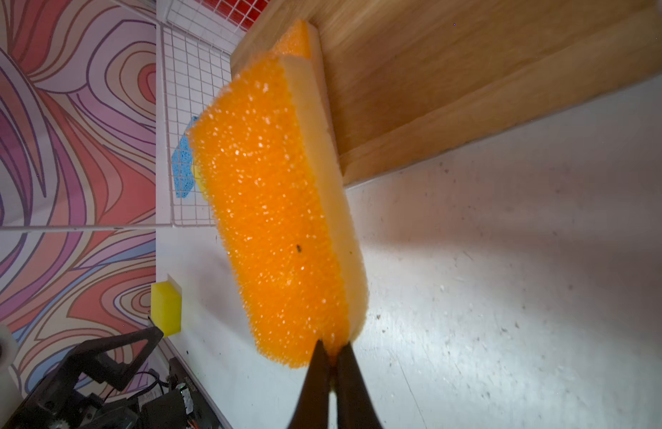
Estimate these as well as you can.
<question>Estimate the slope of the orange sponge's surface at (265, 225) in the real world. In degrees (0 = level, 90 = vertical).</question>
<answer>15°.</answer>
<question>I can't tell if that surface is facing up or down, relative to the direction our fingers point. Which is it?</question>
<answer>Up.</answer>
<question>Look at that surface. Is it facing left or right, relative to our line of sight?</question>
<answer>Left.</answer>
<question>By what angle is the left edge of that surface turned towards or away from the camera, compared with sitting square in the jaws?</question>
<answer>Away by 33°.</answer>
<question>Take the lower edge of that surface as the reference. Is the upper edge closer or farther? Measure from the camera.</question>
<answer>Closer.</answer>
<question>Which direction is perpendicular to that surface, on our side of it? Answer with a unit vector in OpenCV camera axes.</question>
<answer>[-0.53, 0.26, -0.80]</answer>
